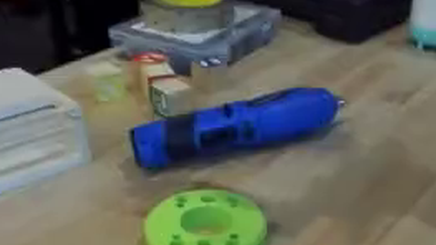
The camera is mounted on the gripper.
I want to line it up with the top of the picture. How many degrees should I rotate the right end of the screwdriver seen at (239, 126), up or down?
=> turn it down by 13°
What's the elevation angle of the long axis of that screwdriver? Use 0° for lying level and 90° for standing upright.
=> 4°
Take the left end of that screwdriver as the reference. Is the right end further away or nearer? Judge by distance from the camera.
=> further away
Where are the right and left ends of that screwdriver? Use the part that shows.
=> (342, 102) and (132, 151)
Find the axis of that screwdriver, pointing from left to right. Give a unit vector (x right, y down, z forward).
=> x=0.94, y=-0.23, z=0.26
